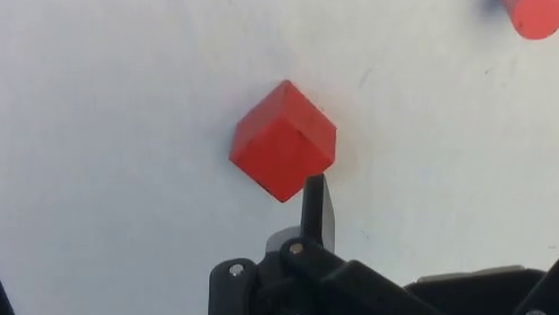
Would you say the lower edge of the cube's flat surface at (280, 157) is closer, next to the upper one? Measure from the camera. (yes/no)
no
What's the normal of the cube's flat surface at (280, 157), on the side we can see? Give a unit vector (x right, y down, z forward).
x=-0.11, y=0.50, z=-0.86
